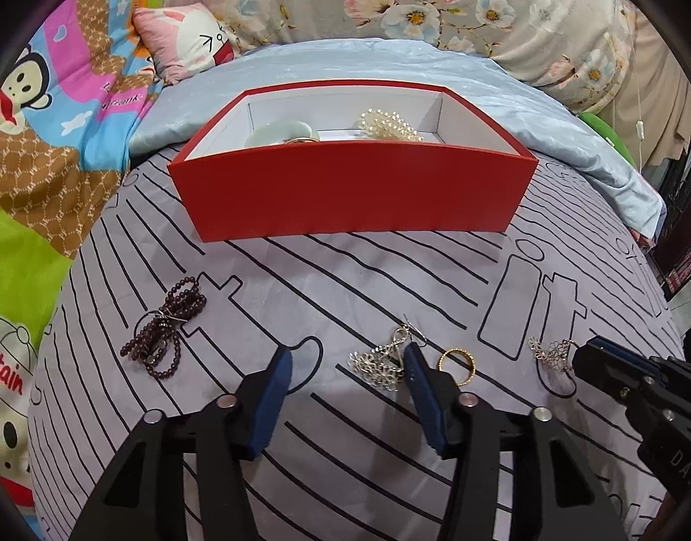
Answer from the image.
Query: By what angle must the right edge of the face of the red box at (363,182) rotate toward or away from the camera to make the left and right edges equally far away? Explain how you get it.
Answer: Normal (right, down, forward): (0.05, 0.80, -0.60)
Result: Turn it 7° toward the camera.
